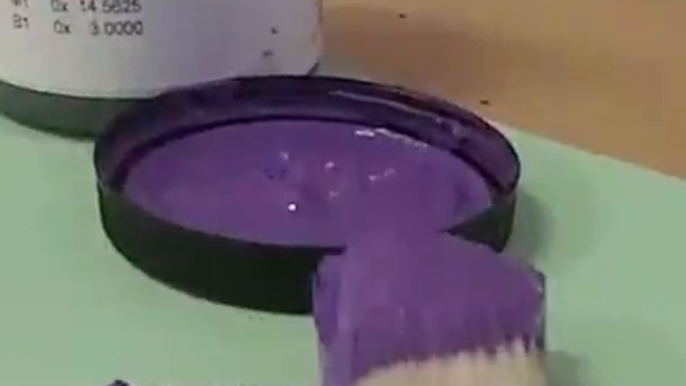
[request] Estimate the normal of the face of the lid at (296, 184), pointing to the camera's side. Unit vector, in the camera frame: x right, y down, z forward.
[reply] x=0.00, y=-0.90, z=-0.43
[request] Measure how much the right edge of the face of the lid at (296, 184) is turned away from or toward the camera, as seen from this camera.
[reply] 2° toward the camera.
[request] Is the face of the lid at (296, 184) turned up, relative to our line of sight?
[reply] Yes.
